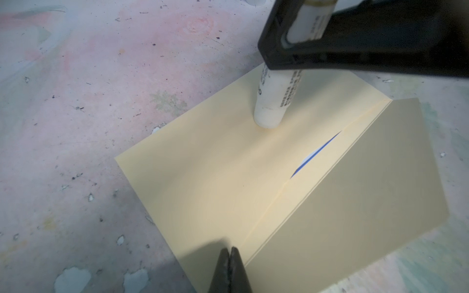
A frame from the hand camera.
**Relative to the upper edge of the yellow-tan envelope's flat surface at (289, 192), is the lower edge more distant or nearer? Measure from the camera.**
nearer

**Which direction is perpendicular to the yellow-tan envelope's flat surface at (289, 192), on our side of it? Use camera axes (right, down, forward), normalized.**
x=0.07, y=-0.46, z=-0.88

